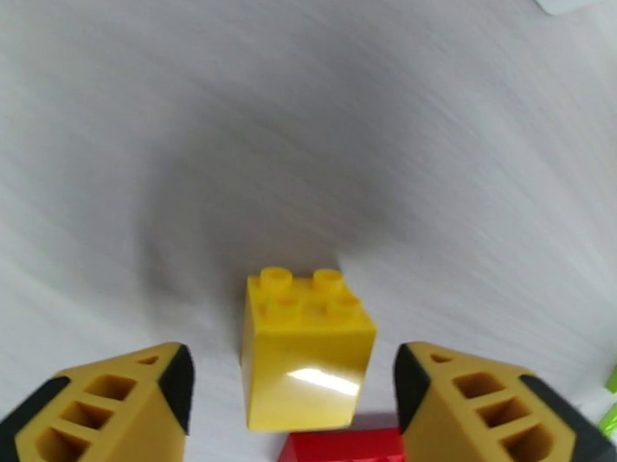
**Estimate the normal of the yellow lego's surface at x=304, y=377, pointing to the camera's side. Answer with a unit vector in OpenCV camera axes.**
(0.19, 0.28, -0.94)

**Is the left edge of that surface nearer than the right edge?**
Yes

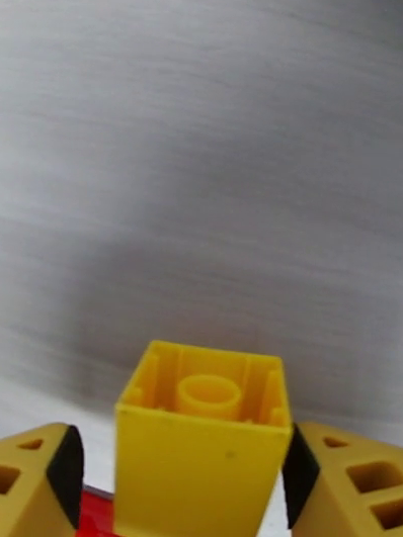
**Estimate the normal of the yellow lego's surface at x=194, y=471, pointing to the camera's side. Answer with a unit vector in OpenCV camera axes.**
(-0.12, 0.20, -0.97)

